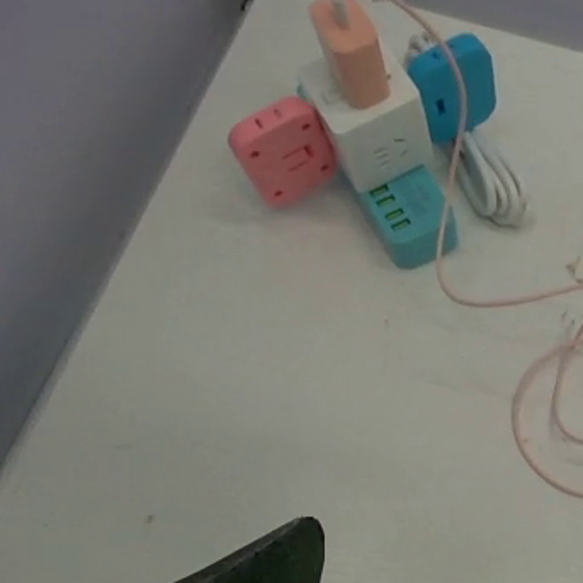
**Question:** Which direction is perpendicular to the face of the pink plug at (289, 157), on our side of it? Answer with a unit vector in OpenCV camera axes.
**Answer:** (0.40, 0.71, -0.59)

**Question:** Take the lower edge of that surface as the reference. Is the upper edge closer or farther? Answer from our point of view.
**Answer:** closer

